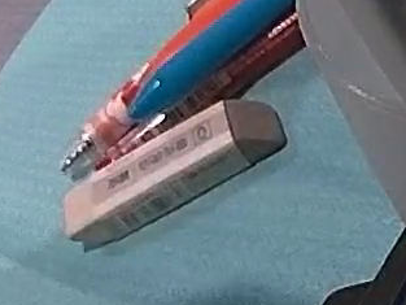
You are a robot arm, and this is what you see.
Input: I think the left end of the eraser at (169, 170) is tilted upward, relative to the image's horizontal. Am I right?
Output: No
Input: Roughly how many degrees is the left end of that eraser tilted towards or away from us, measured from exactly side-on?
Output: 16 deg away
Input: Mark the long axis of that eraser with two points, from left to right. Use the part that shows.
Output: (65, 230) and (275, 111)
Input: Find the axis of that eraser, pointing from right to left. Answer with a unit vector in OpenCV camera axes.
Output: x=-0.86, y=0.46, z=0.22
